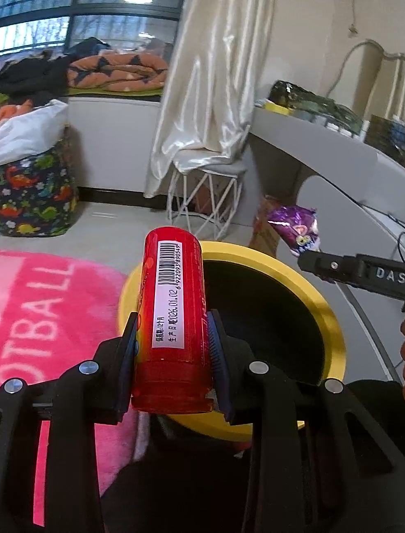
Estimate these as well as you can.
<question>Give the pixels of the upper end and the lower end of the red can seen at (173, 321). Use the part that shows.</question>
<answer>(173, 227) and (172, 413)</answer>
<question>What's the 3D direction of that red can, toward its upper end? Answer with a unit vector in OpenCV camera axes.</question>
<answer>(-0.06, -0.80, 0.60)</answer>
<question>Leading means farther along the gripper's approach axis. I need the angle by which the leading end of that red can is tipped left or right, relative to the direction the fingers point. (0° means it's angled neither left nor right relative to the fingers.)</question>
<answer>1 deg right</answer>
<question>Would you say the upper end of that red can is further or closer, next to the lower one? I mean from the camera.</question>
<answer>Further</answer>
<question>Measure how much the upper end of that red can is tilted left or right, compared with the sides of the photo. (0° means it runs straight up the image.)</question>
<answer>0 deg</answer>
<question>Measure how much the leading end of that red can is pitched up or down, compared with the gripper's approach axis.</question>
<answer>37 deg up</answer>
